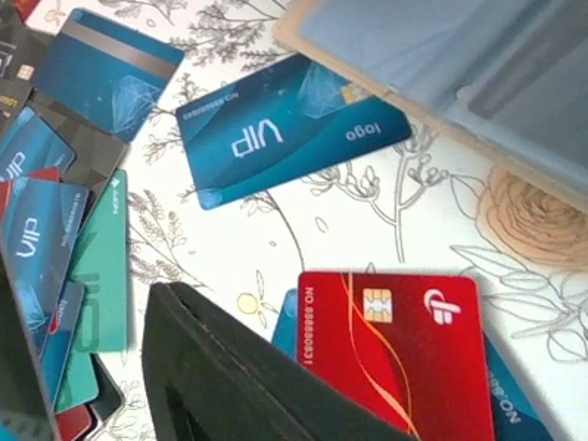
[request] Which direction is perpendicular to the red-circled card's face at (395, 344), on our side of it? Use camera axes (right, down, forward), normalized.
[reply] (-0.35, -0.30, -0.89)
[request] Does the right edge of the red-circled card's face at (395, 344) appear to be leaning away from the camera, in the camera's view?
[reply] No
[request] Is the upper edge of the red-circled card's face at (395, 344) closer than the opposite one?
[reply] No
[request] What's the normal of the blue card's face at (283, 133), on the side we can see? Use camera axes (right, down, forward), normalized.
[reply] (-0.32, -0.24, -0.92)
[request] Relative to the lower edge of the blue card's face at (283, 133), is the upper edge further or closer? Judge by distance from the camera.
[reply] Further
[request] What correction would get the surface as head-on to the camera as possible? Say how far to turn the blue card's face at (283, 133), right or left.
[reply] Turn it right by 21°
